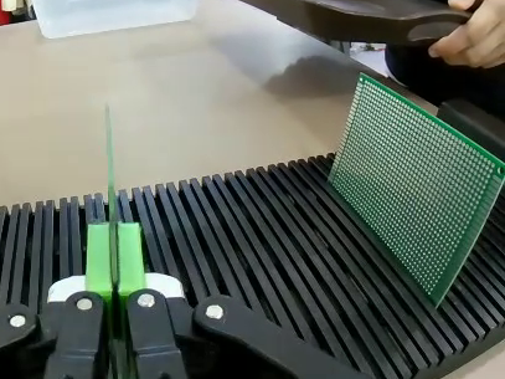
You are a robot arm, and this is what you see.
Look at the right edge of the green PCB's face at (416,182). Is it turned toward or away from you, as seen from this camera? toward me
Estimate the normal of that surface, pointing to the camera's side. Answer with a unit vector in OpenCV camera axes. x=-0.89, y=-0.02, z=-0.45
